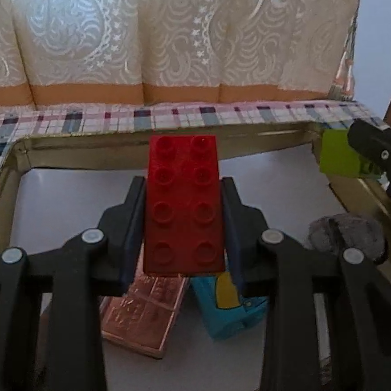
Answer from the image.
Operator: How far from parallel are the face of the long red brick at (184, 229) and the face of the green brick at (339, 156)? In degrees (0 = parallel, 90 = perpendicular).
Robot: 70°
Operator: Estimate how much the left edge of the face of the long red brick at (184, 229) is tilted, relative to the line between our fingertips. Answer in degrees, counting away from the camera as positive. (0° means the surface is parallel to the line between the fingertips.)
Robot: 1
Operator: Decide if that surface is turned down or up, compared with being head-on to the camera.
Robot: up
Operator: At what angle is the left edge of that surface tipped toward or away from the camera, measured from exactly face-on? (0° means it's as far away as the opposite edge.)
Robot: 0°
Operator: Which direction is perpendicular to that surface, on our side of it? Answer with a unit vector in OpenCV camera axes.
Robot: (0.03, -0.32, -0.95)
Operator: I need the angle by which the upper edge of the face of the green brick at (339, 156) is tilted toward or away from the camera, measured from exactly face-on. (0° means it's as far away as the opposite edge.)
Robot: 2° toward
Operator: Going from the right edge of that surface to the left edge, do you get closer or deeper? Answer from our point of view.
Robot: deeper
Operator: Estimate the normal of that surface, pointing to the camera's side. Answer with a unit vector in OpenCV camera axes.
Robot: (-0.91, 0.05, -0.41)
